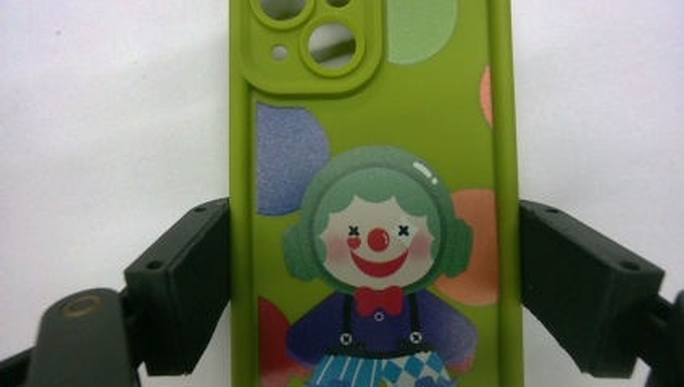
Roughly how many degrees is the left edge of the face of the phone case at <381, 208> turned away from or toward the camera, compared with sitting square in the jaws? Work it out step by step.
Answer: Normal (right, down, forward): x=0.00, y=-0.04, z=-1.00
Line between the fingertips: x=1.00, y=0.01, z=0.00
Result: 0 degrees
